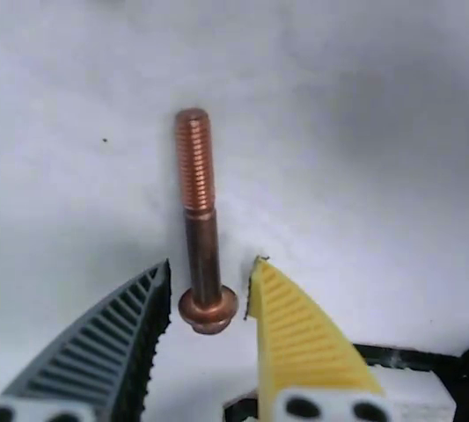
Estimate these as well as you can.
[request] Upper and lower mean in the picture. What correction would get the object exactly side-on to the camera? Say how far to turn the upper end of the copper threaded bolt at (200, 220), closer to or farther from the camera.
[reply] Turn it farther from the camera by 35°
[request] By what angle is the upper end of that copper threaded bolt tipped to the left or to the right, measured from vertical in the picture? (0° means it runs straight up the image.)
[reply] Left by 5°
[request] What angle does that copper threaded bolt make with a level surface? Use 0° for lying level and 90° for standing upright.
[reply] 5°
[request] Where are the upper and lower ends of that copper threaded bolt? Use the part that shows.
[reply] (190, 108) and (210, 334)
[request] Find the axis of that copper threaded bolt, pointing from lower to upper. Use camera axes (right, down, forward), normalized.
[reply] (-0.03, -0.85, -0.52)
